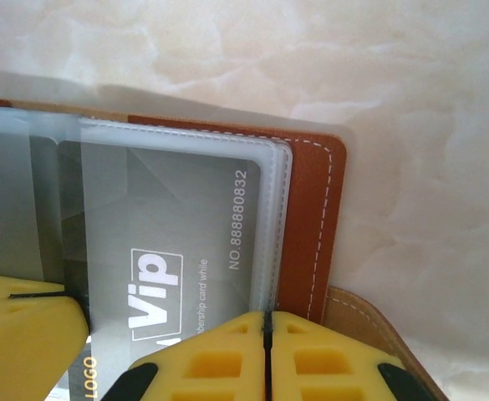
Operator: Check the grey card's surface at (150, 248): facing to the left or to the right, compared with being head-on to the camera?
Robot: Left.
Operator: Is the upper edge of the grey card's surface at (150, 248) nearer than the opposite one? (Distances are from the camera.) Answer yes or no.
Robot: Yes.
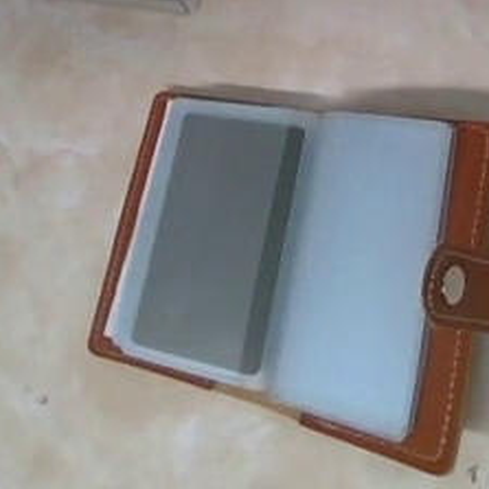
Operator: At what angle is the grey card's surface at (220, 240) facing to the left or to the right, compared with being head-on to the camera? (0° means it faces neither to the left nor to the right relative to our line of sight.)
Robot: Left by 32°.
